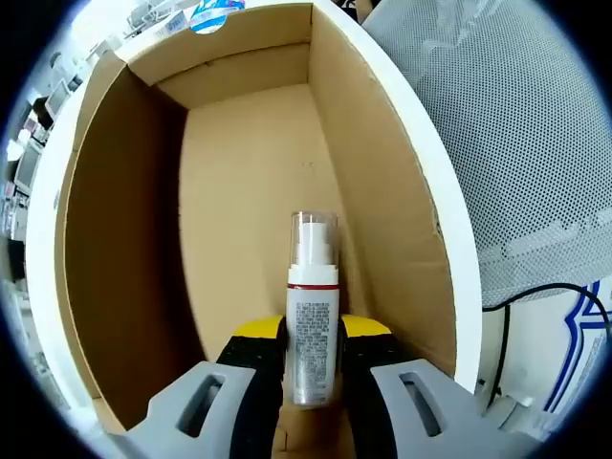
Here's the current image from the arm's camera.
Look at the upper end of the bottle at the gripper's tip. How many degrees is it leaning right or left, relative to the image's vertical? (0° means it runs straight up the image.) 2 degrees right.
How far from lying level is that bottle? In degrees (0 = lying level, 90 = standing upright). 7 degrees.
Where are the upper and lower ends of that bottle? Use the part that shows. (314, 212) and (309, 406)
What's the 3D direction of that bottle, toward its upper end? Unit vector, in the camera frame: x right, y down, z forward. (0.04, -0.96, 0.28)
